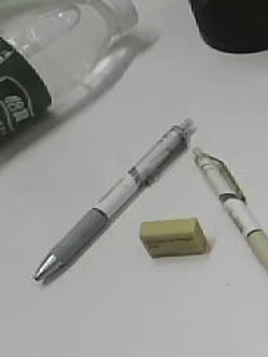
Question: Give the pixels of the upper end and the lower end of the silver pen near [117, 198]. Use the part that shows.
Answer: [193, 122] and [36, 279]

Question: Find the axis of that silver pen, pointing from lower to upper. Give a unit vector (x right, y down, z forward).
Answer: x=0.62, y=-0.68, z=0.41

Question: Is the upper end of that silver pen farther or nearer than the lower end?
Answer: farther

